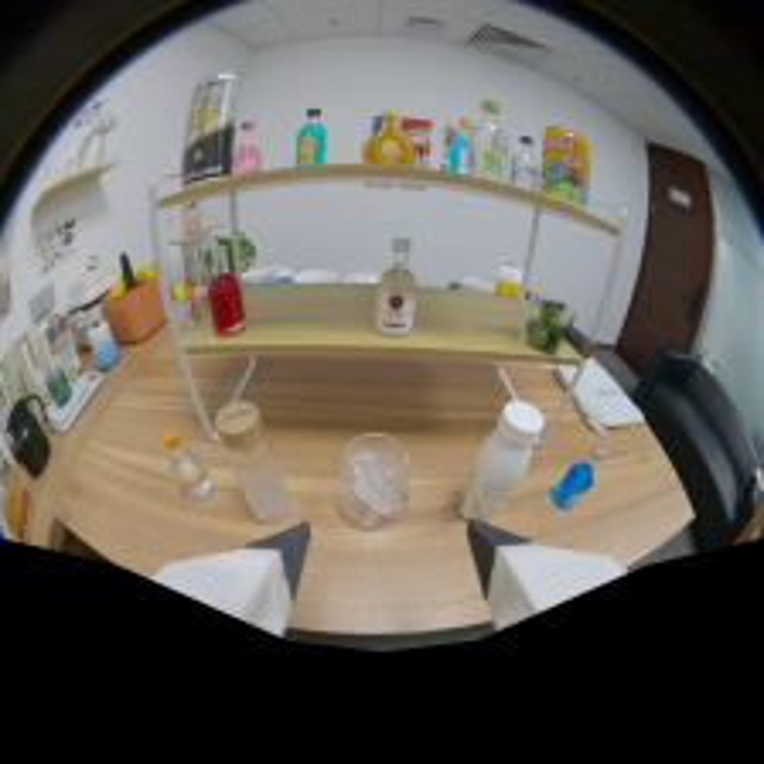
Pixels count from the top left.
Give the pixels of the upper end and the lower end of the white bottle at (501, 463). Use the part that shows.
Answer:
(527, 404) and (471, 519)
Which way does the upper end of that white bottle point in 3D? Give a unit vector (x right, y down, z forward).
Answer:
(0.10, -0.85, -0.51)
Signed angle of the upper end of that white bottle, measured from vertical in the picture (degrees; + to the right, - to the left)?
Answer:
26
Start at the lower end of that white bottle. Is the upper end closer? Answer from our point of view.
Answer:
Yes.
